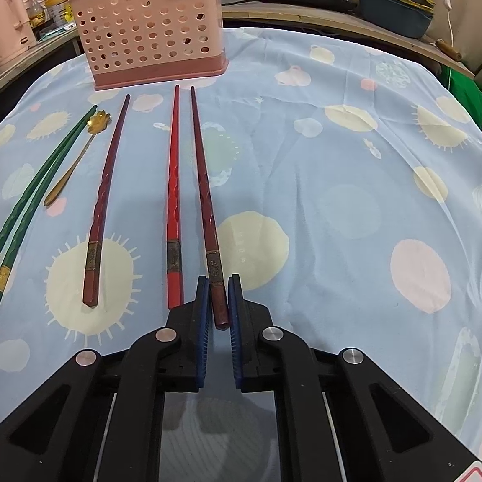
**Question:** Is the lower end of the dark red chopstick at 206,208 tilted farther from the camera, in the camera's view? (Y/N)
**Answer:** N

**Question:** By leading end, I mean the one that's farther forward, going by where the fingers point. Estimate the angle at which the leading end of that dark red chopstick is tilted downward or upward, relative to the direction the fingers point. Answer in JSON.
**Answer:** {"direction": "up", "degrees": 39}

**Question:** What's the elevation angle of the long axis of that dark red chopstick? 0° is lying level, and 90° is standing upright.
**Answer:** 1°

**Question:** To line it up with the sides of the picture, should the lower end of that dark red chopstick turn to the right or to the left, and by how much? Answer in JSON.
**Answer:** {"turn": "left", "degrees": 7}

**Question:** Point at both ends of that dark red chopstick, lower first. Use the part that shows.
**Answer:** 223,329 and 192,86

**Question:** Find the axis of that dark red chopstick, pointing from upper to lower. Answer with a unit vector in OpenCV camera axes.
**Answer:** [0.17, 0.84, -0.52]

